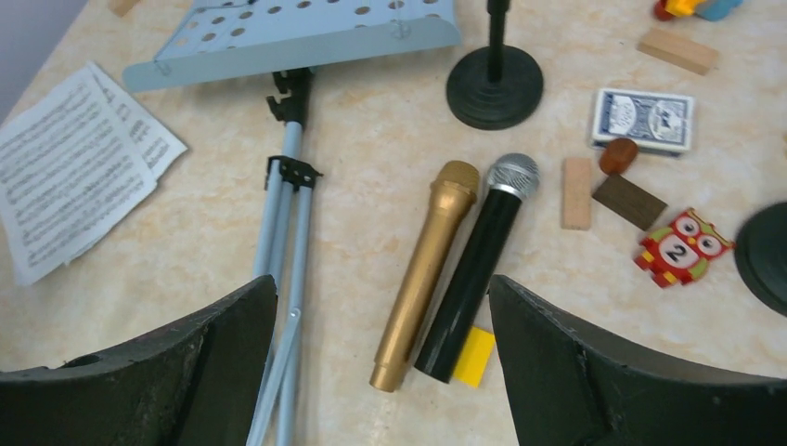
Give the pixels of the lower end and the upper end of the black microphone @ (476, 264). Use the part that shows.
(430, 375) and (522, 154)

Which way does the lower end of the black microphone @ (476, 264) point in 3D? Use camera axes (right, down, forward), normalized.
[-0.42, 0.89, -0.20]

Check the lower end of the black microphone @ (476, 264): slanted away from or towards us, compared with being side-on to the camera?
Towards

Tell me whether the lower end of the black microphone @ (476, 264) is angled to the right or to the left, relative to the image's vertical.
Left

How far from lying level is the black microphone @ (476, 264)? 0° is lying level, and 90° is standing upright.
3°

